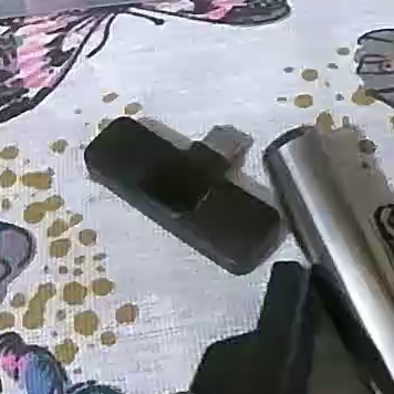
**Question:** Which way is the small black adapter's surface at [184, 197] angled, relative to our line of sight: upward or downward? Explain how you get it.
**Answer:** Normal (right, down, forward): x=-0.03, y=-0.49, z=-0.87
Result: Upward

